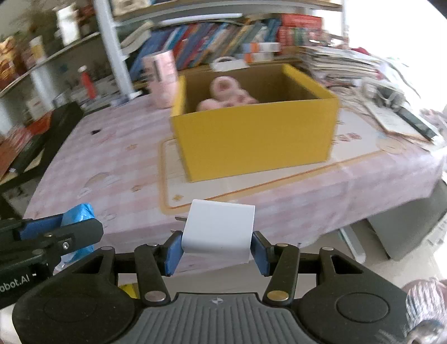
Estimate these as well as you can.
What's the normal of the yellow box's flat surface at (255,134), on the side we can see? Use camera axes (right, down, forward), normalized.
[0.11, 0.67, -0.74]
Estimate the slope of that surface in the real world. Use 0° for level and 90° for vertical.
90°
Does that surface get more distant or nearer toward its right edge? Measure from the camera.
more distant
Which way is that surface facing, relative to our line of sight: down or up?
down
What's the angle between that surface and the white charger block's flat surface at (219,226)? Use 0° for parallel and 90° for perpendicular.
85°
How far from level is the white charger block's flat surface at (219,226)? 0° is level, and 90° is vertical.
7°
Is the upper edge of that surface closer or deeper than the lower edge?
deeper
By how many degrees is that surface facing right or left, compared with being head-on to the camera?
left by 2°
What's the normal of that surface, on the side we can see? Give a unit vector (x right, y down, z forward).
[-0.02, -0.68, -0.73]
